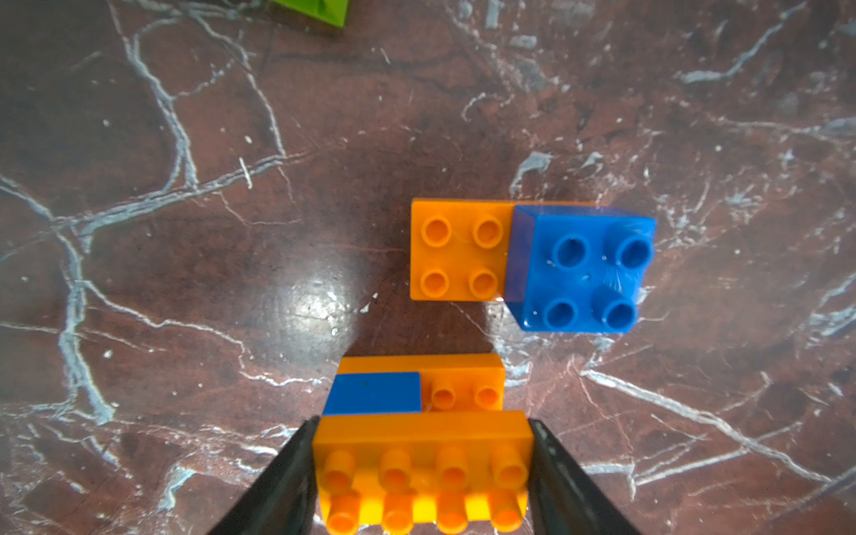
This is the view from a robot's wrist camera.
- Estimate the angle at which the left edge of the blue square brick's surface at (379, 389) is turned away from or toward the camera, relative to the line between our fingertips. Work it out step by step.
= Normal (right, down, forward): [0.00, -0.92, -0.38]
Line between the fingertips: [1.00, 0.01, 0.02]
Result: 1° away from the camera.
